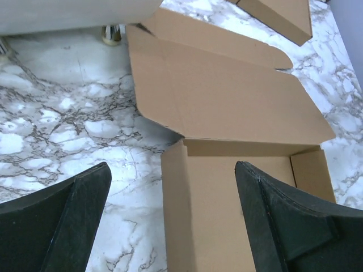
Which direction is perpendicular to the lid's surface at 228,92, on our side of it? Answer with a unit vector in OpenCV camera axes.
(0.41, -0.56, -0.72)
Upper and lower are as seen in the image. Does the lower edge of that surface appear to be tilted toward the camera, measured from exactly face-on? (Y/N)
Y
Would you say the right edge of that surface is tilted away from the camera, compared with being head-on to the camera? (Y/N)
Y
